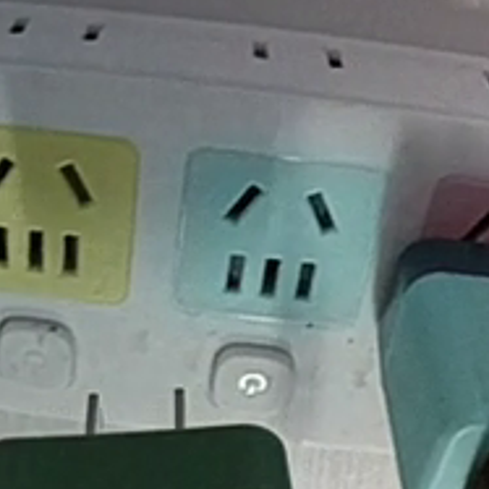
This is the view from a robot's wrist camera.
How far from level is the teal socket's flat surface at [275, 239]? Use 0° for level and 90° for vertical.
1°
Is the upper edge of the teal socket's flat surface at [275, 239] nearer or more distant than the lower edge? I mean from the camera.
Nearer
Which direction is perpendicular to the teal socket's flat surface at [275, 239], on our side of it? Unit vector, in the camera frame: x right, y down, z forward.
(-0.01, 0.53, -0.85)
